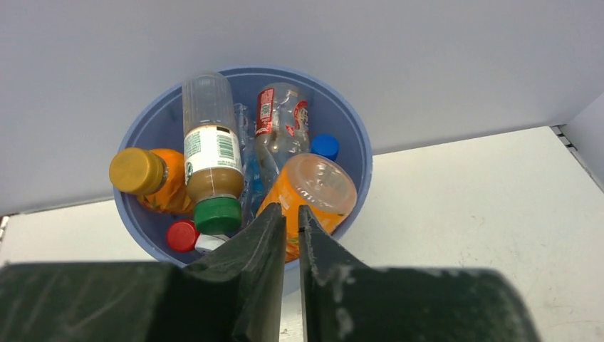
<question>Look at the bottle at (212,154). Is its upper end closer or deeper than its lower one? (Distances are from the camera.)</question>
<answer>Deeper.</answer>
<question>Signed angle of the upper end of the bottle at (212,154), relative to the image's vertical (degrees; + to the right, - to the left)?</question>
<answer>-5</answer>
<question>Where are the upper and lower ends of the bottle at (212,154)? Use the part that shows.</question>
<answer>(205,72) and (219,234)</answer>
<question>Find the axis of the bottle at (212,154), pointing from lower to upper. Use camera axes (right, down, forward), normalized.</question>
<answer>[-0.21, -0.86, 0.47]</answer>
